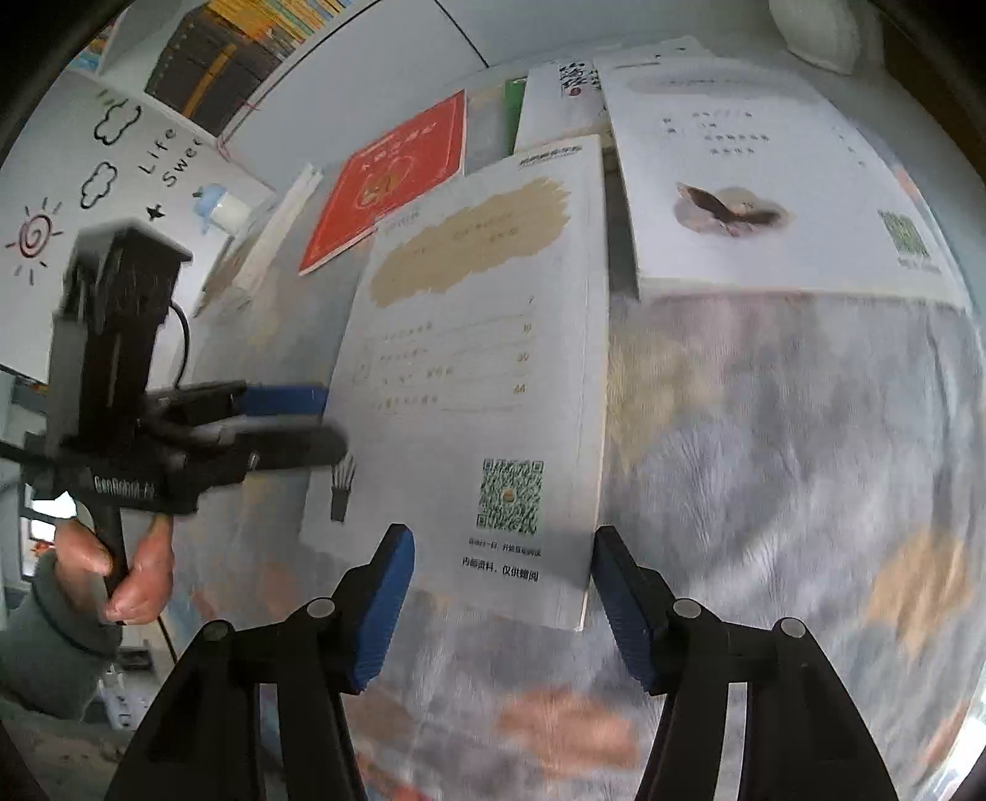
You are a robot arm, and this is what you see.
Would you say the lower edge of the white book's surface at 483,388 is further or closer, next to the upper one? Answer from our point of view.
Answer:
closer
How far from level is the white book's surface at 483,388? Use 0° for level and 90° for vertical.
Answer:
4 degrees
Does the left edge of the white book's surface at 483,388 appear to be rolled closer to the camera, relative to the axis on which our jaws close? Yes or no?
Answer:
no
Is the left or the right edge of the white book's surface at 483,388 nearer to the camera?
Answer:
the right edge
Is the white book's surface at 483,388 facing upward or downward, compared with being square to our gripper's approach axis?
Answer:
upward
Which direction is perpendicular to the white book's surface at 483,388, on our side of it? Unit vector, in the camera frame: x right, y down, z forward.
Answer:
(-0.53, -0.30, -0.80)
